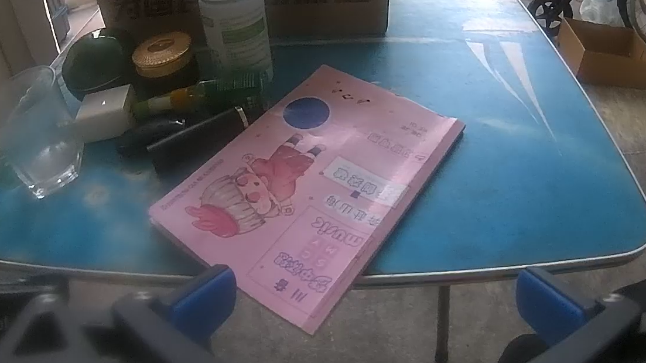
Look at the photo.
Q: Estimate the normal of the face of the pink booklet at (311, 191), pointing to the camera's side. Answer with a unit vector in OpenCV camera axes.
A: (-0.07, -0.65, -0.76)
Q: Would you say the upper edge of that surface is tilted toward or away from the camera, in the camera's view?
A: Away from the camera.
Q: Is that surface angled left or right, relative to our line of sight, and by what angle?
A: Left by 7 degrees.
